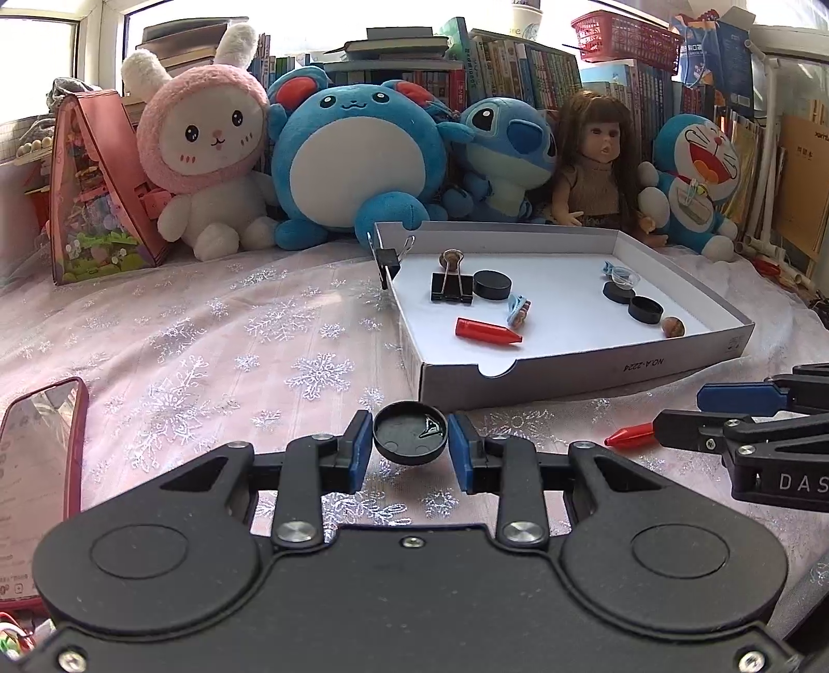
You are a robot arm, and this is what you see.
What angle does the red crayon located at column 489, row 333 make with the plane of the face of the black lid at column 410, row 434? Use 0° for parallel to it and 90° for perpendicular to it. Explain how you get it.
Ends: right column 522, row 340; left column 455, row 326
Axis, left to right (right, down, forward): [0.96, 0.21, -0.17]
Other normal: [0.01, -0.71, -0.70]
Result: 1°

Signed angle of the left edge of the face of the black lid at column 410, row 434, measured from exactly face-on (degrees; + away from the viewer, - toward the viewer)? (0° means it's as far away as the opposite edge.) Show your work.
Normal (right, down, forward): [0.01, -0.71, -0.70]
Result: 0

